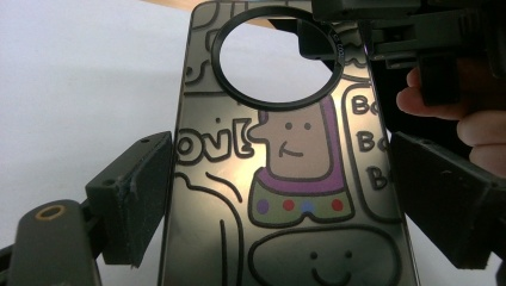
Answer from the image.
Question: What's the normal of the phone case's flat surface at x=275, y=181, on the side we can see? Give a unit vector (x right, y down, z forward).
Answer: [-0.02, -0.40, -0.92]

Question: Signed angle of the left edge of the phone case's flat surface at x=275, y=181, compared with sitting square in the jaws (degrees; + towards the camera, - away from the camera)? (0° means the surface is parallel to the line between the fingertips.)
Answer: -1

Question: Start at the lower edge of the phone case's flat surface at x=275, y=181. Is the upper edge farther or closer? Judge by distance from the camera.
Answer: farther

